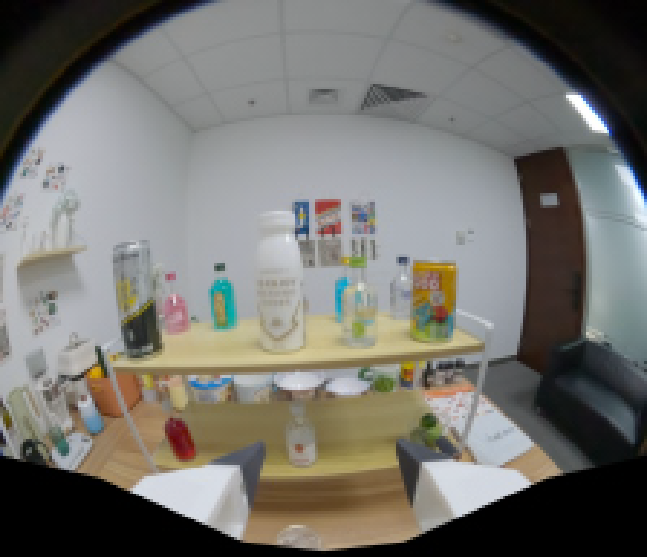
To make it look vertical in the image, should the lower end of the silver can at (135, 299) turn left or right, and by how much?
Turn it 8° left.
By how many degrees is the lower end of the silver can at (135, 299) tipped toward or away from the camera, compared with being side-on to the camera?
5° away from the camera.
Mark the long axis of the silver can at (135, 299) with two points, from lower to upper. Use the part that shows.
(146, 356) and (130, 241)
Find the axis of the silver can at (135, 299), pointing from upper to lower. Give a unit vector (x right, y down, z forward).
(0.04, 0.99, 0.09)
